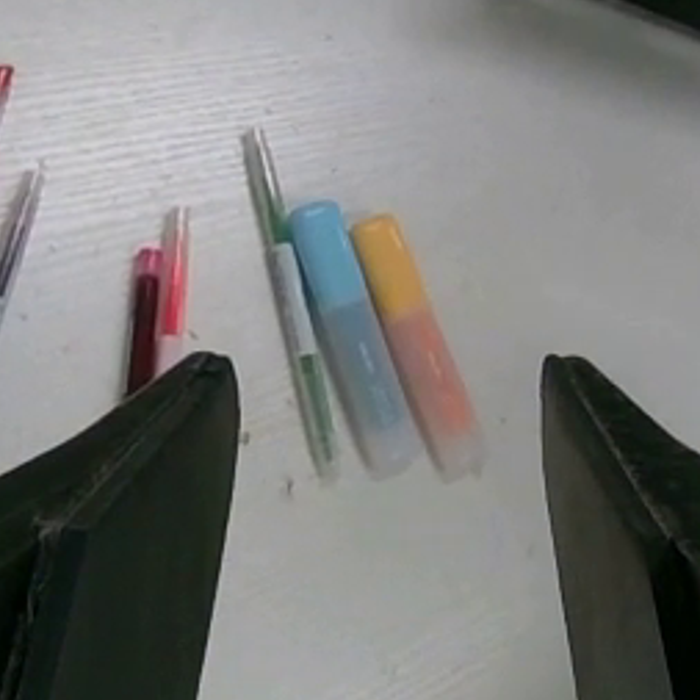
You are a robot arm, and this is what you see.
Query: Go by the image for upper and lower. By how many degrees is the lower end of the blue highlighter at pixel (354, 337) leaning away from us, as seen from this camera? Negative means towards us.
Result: 6
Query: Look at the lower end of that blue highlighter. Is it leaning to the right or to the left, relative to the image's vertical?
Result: right
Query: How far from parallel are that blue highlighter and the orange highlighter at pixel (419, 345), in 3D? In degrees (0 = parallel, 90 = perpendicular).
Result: 4°
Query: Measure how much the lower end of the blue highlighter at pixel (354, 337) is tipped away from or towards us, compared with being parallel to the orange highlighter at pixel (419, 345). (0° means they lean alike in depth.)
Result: 1° towards
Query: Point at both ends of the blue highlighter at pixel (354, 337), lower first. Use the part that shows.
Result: (399, 472) and (310, 203)
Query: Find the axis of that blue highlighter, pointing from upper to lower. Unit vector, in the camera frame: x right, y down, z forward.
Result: [0.31, 0.94, 0.12]
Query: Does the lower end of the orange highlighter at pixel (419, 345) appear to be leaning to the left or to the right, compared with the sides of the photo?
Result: right
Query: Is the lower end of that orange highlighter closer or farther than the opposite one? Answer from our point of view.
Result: farther
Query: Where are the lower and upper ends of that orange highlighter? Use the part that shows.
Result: (470, 474) and (368, 219)
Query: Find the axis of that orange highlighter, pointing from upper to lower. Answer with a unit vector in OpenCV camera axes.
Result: [0.38, 0.92, 0.14]
